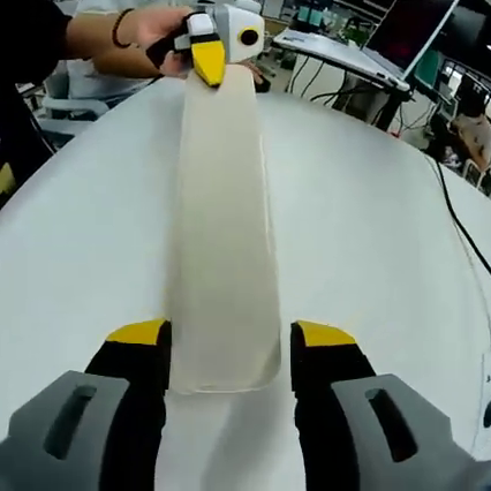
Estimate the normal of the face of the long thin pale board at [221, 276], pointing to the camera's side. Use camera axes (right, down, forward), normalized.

x=0.14, y=-0.33, z=-0.93

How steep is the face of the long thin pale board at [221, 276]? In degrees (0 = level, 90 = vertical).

14°.

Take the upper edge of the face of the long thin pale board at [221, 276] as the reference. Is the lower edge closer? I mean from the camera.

Yes.

